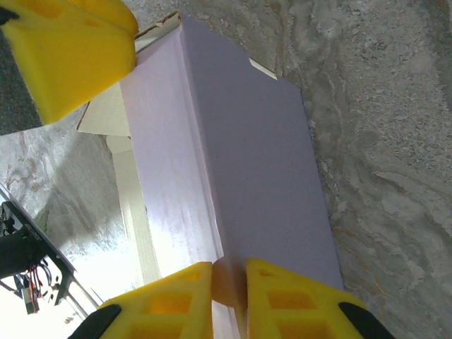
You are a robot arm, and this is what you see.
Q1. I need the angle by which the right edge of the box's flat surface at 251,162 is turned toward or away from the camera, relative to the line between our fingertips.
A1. 57 degrees away

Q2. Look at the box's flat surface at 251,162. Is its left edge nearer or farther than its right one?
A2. Nearer

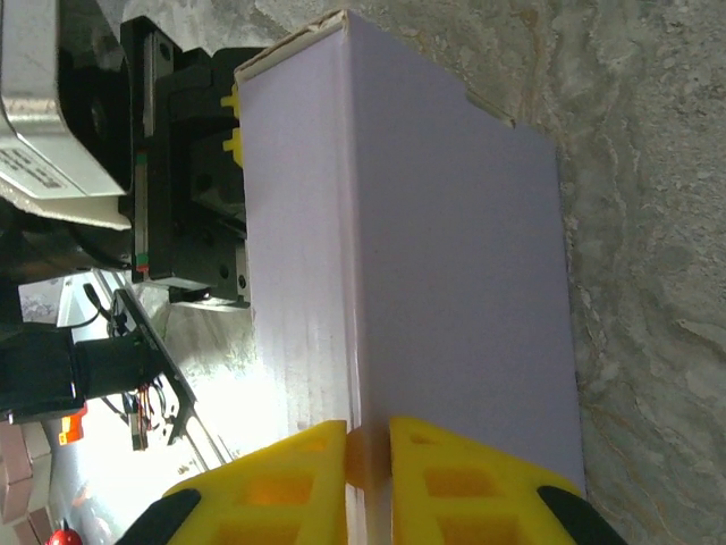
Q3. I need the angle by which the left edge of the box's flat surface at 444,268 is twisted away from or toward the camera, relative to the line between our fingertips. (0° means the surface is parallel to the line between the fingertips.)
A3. 49 degrees toward

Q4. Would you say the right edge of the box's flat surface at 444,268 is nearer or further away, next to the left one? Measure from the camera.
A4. Further away

